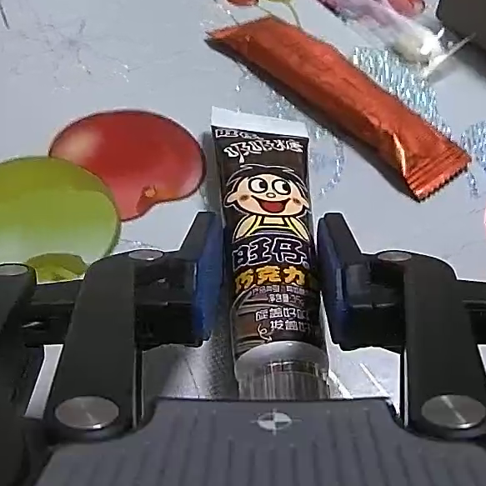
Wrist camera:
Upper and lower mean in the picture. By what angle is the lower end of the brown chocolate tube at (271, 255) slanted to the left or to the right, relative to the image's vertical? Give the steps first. Ends: lower (291, 403); upper (253, 104)
Result: to the right by 7°
